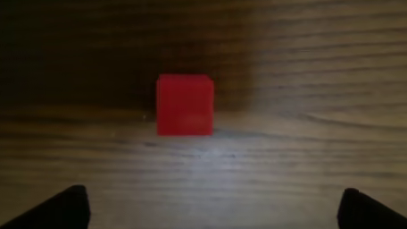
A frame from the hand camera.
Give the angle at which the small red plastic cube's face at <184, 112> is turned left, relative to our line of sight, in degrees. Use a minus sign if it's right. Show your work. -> Normal (right, down, forward): [0.09, 0.23, -0.97]
Result: -1
